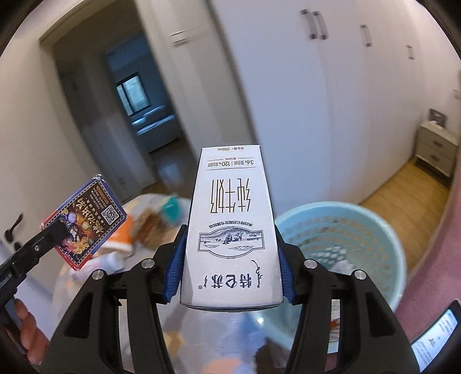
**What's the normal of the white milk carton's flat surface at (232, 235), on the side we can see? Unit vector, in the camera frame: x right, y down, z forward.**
(-0.06, -0.61, -0.79)

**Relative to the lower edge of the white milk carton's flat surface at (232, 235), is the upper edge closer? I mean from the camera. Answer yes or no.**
no

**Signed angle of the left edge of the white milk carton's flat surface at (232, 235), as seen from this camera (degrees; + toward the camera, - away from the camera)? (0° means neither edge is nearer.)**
-3

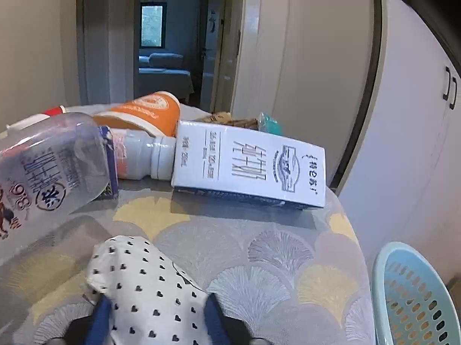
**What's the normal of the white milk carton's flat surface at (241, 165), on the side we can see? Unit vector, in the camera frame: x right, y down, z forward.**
(0.25, -0.18, -0.95)

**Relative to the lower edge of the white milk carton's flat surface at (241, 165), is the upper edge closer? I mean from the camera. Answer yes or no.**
no

